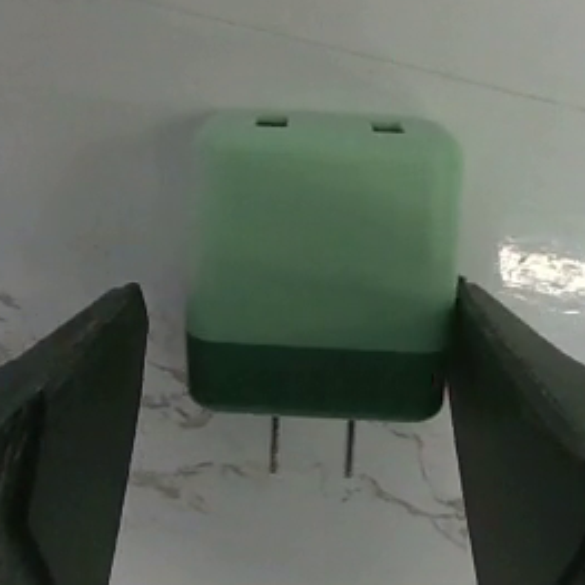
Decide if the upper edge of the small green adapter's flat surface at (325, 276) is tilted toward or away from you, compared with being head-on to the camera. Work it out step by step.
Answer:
Normal (right, down, forward): [-0.06, 0.32, -0.94]
Result: toward me
